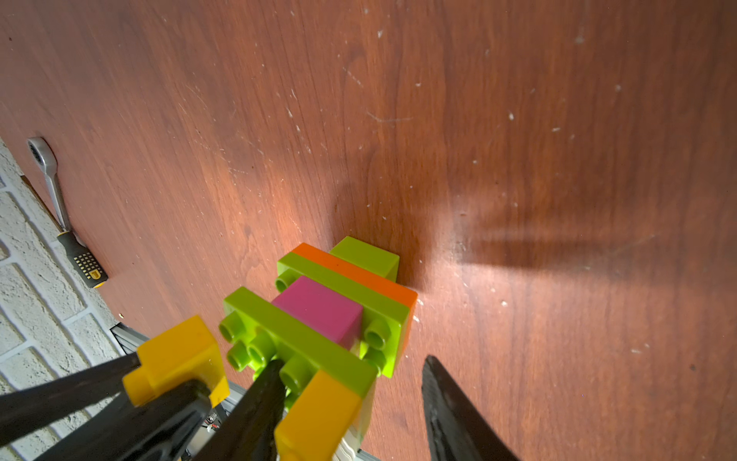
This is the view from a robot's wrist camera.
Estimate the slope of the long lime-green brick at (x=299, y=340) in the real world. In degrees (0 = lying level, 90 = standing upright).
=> 1 degree
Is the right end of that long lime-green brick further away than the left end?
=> no
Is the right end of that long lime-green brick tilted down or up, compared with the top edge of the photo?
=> down
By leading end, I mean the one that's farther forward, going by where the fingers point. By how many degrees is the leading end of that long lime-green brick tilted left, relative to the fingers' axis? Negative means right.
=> 62
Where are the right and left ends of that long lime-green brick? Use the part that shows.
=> (x=373, y=384) and (x=226, y=296)
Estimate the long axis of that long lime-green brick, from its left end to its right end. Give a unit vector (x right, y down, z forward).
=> [0.89, 0.28, -0.36]
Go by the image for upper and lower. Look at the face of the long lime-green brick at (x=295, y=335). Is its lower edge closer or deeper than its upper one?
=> closer
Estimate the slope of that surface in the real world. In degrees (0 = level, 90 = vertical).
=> 86 degrees
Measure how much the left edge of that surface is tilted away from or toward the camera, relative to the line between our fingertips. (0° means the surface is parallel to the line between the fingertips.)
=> toward by 2 degrees
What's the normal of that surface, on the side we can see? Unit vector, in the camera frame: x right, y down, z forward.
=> [0.06, -0.82, -0.56]
